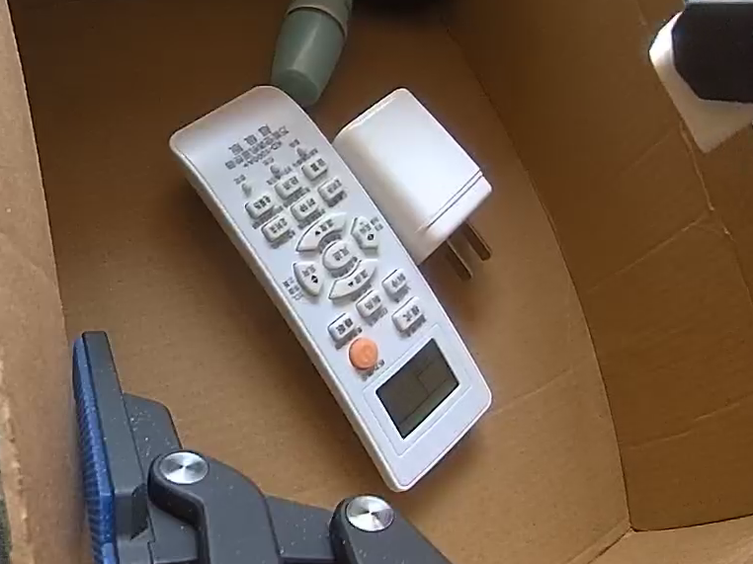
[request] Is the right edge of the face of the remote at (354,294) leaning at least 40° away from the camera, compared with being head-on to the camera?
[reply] no
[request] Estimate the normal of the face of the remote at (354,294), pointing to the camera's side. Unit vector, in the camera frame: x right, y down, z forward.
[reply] [0.46, -0.24, -0.85]
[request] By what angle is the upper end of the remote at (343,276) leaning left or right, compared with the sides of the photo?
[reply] 32° left
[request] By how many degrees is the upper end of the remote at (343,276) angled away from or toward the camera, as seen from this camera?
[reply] 2° toward the camera
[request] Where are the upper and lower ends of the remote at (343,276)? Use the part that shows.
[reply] (220,98) and (447,463)
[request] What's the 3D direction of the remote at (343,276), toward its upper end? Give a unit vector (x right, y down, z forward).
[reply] [-0.55, -0.83, -0.07]
